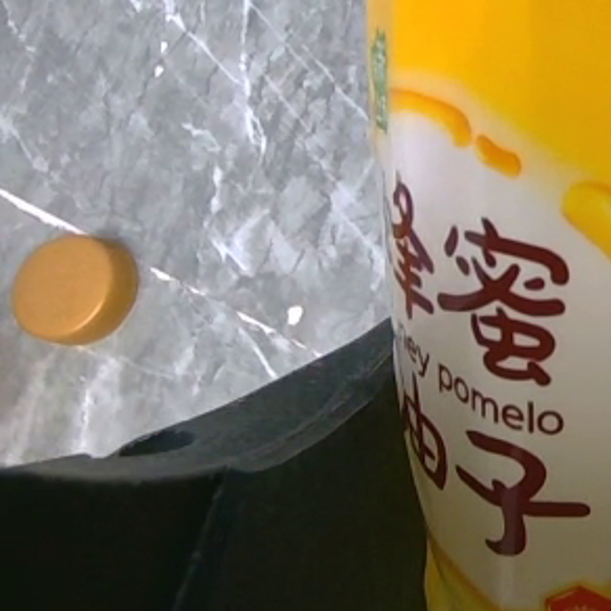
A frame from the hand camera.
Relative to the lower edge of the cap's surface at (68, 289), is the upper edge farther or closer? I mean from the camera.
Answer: farther
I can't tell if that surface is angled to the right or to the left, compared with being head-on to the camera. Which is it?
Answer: left
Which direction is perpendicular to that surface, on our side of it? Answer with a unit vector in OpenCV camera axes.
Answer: [-0.44, -0.15, -0.89]
